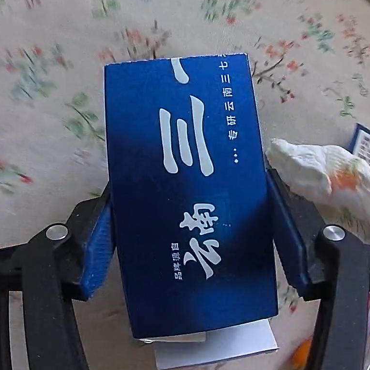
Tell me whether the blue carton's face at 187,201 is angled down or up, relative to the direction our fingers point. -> up
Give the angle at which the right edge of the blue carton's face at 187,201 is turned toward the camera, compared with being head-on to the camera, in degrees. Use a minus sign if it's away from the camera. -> -5
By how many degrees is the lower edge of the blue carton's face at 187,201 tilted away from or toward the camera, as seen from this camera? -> away by 3 deg
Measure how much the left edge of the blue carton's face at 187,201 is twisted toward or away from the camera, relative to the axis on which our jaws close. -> toward by 6 deg
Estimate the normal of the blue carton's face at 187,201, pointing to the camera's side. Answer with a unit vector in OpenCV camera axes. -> [0.08, -0.01, -1.00]
